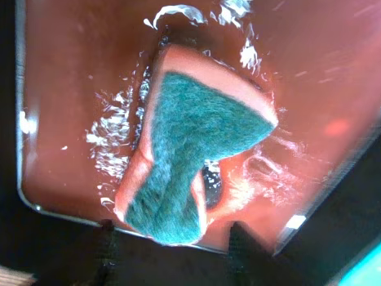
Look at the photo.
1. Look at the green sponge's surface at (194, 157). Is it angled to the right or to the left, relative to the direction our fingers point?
Left.
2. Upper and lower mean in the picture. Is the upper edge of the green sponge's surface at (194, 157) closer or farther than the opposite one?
Closer.
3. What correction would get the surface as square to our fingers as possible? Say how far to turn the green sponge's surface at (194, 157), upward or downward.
Turn it up by 7 degrees.
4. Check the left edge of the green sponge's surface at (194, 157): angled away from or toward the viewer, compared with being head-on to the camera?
Away.
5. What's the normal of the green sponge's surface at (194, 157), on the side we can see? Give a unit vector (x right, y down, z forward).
x=-0.13, y=0.55, z=-0.83
